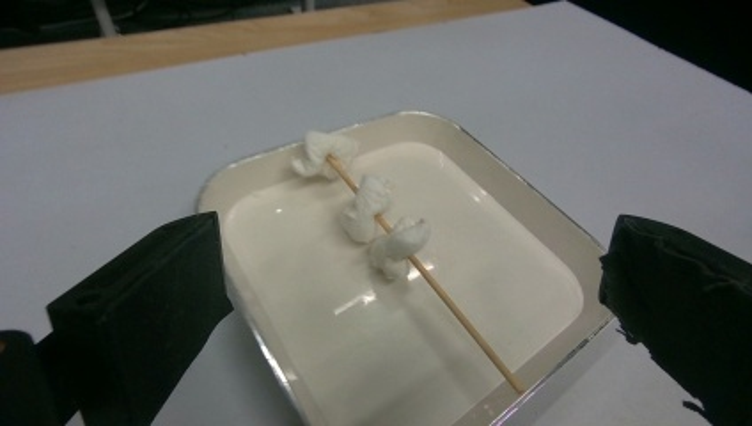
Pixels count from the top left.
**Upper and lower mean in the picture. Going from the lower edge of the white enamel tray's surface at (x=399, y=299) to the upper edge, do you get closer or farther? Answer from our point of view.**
Farther

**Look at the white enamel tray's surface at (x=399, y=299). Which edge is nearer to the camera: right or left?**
Left

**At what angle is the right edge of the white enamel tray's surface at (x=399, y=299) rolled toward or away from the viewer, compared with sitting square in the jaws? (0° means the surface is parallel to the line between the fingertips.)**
Away by 7 degrees

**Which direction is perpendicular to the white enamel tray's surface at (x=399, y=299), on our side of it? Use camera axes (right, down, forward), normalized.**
x=0.13, y=-0.65, z=-0.75

